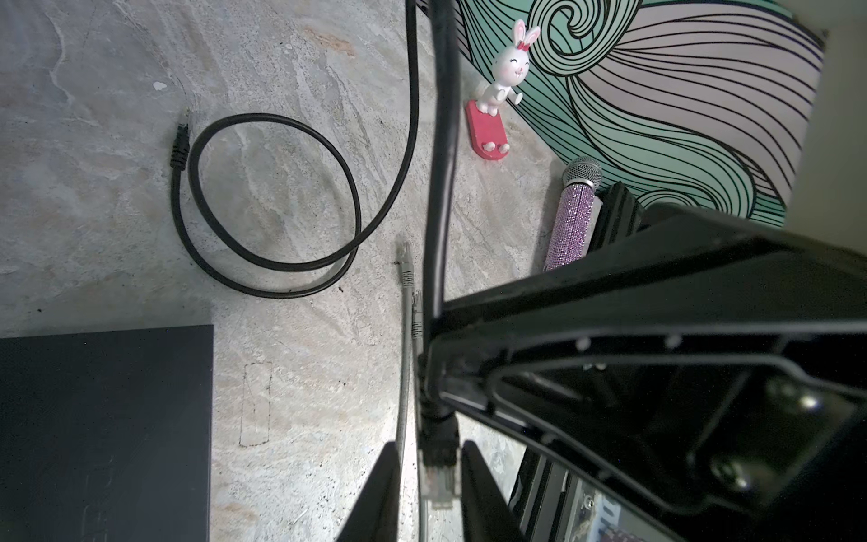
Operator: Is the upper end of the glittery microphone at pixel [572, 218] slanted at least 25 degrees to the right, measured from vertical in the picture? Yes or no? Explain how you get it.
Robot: Ends: upper [588, 157]; lower [557, 273]
Result: No
